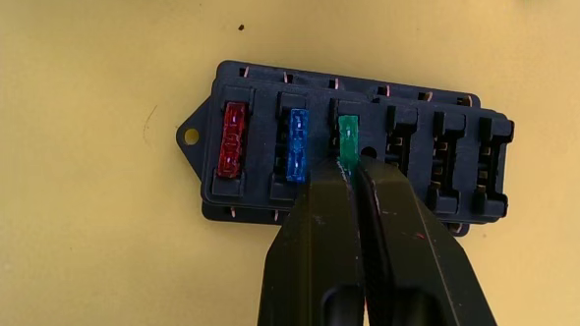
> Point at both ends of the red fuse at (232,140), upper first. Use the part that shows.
(236,102) and (227,177)
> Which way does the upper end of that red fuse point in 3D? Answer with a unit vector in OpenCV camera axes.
(0.11, -0.99, 0.00)
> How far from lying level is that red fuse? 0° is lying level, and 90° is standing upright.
4 degrees
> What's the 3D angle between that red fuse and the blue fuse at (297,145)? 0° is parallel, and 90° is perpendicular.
4 degrees
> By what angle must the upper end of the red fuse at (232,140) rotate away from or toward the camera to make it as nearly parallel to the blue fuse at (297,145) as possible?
turn it 2 degrees toward the camera
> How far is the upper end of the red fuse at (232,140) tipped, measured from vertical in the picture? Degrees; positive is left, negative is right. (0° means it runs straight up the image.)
-7
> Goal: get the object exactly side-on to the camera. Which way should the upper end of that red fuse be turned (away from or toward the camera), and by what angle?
turn it 3 degrees toward the camera
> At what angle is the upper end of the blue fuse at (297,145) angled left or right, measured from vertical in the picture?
3 degrees right
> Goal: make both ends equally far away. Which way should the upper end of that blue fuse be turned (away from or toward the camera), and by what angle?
0 degrees
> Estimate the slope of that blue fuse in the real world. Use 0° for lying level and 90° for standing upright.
2 degrees
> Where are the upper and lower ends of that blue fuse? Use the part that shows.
(299,109) and (295,181)
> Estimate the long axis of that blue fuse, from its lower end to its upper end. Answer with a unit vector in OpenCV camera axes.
(0.06, -1.00, -0.04)
